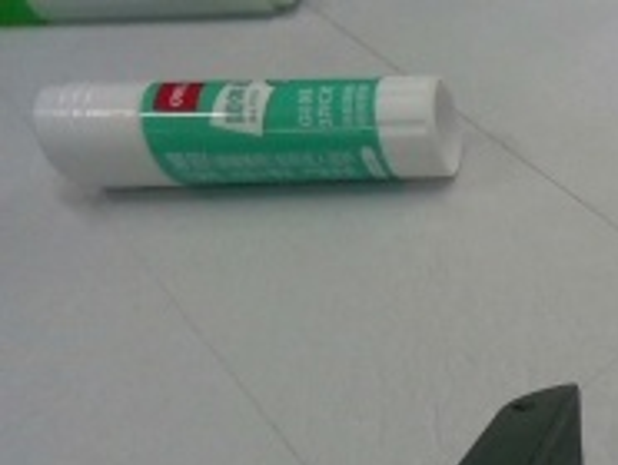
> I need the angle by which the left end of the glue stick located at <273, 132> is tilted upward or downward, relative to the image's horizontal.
0°.
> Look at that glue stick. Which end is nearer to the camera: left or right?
Right.
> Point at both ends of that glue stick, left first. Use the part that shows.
<37, 131> and <458, 131>
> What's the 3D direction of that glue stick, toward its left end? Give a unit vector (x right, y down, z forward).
(-0.91, 0.06, 0.41)
